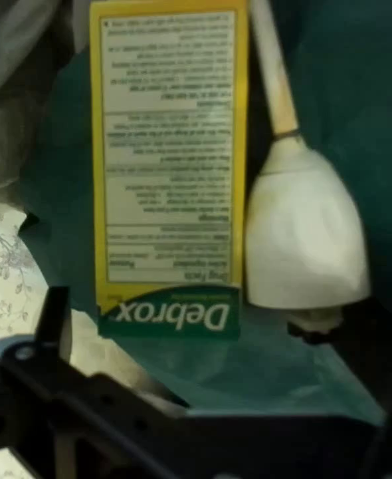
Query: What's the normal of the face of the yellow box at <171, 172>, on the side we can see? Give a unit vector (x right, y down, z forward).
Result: (-0.04, 0.14, -0.99)
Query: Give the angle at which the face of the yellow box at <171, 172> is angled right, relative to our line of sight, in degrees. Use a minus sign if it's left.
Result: -5
